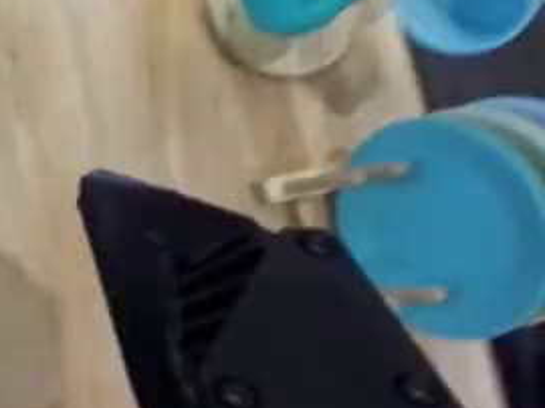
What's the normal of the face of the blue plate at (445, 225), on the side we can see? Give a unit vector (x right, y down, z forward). (-0.69, 0.15, -0.71)
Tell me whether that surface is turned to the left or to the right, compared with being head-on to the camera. to the left
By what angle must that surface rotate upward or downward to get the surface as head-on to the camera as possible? turn it 12° upward
